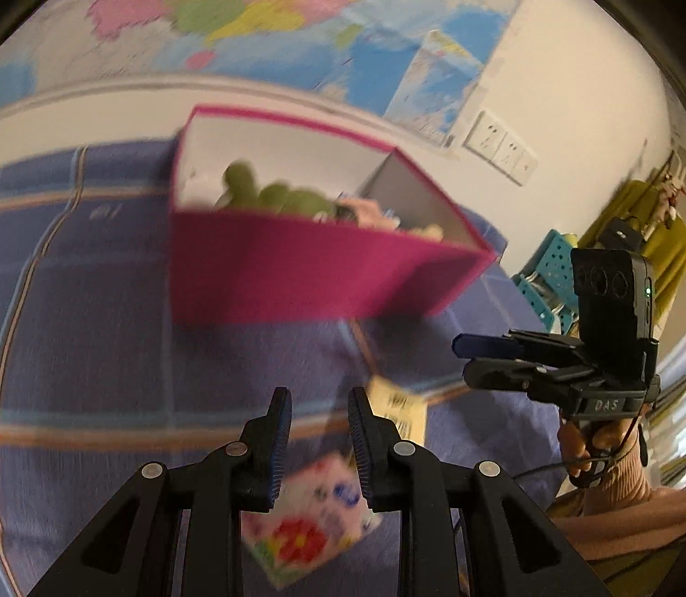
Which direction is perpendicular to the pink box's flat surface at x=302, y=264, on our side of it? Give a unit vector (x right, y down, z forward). (0.32, 0.79, -0.52)
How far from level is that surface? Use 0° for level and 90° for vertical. 86 degrees
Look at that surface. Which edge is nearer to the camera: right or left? Left
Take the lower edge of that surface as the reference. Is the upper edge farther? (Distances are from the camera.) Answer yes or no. No
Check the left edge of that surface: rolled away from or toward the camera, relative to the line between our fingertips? Toward
